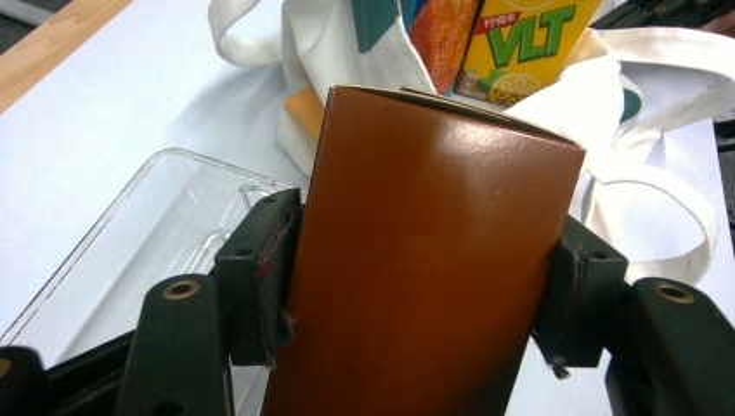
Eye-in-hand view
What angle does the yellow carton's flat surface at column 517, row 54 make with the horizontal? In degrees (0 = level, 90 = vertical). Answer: 88 deg
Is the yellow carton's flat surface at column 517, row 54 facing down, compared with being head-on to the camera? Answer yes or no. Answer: yes
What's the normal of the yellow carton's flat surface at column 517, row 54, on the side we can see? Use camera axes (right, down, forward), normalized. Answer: (-0.28, 0.81, -0.52)
